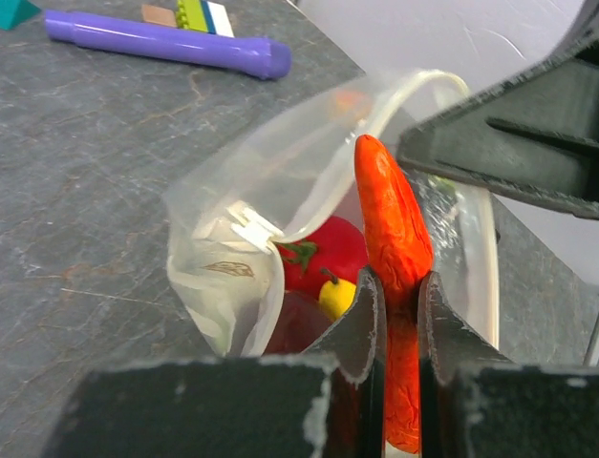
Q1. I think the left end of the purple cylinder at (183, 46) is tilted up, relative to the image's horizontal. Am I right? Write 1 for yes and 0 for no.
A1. 1

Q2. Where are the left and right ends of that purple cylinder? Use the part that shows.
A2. (44, 23) and (291, 62)

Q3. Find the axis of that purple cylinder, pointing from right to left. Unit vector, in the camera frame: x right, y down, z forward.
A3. x=-0.95, y=0.06, z=-0.30

